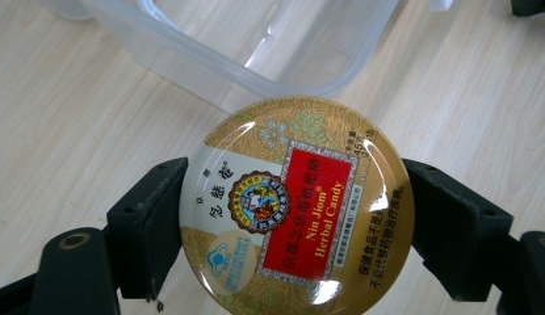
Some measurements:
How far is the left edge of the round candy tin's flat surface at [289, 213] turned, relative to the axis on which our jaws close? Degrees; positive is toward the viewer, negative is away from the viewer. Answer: -1
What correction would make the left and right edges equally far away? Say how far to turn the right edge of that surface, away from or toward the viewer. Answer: Turn it toward the viewer by 4 degrees.
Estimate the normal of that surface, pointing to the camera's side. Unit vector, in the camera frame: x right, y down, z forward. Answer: (0.00, -0.04, -1.00)
